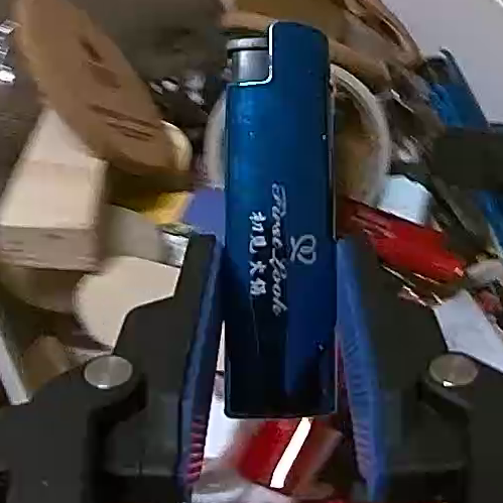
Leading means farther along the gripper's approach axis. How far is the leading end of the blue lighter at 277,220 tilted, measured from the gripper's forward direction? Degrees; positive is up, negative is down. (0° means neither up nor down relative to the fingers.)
63
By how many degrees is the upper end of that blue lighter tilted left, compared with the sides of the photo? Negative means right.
0
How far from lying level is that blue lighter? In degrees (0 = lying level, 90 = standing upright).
23 degrees
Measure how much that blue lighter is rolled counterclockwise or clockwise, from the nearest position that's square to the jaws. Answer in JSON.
{"direction": "counterclockwise", "degrees": 1}
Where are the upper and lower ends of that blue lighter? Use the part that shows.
276,22 and 278,418
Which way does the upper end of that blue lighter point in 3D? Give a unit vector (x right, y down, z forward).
[0.00, -1.00, -0.04]
